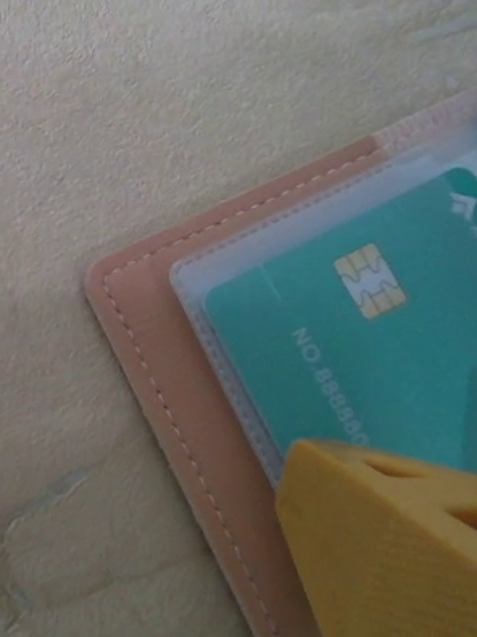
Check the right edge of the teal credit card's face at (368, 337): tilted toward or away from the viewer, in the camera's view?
away from the viewer
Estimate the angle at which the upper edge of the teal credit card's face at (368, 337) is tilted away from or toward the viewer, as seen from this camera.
away from the viewer by 4 degrees
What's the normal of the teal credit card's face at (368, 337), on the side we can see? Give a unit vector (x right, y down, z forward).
(0.33, -0.08, -0.94)
